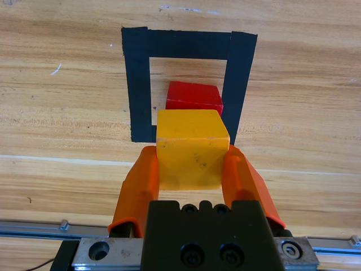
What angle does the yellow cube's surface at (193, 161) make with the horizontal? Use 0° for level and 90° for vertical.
4 deg.

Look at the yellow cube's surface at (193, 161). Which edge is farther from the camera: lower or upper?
Lower.

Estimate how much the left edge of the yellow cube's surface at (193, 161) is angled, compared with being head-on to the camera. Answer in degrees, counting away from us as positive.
-5

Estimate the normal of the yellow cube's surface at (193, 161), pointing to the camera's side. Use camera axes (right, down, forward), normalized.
(0.03, 0.52, -0.86)

